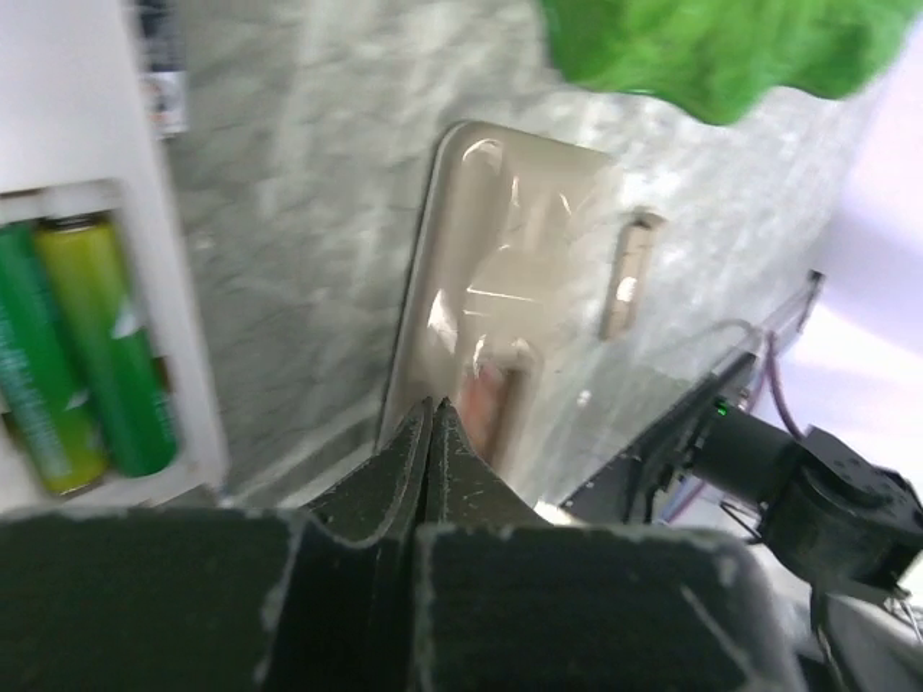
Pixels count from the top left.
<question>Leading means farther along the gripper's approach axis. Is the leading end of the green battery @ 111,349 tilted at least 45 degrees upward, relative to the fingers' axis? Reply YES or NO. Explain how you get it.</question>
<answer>Ends: upper 68,216; lower 152,473
Axis, lower to upper (right, down, forward): (0.02, -0.87, -0.49)
Fingers: (0.01, -0.77, 0.64)
Result: YES</answer>
